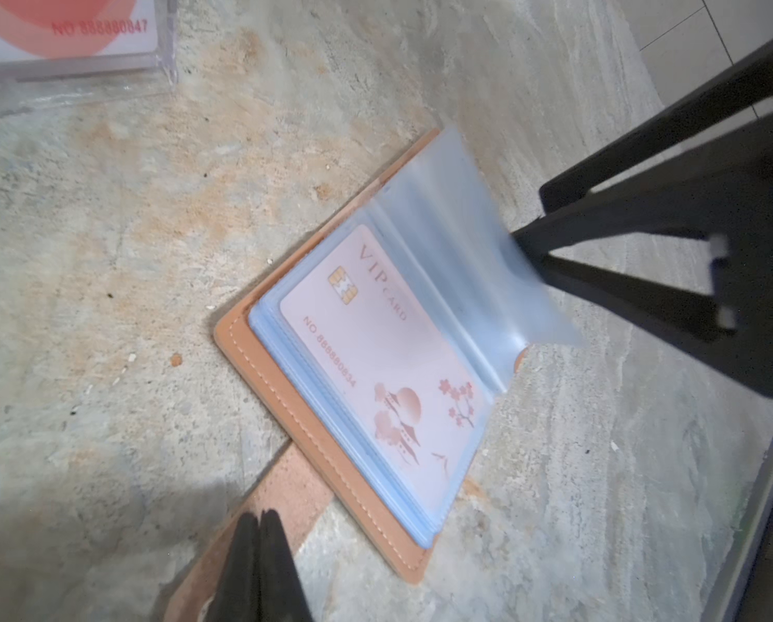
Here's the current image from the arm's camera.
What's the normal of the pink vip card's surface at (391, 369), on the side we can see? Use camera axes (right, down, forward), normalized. (0.69, -0.26, -0.68)
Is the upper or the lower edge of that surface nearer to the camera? the lower edge
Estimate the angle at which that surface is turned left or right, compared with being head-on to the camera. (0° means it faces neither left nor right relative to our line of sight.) right by 45°
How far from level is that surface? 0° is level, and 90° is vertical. 0°
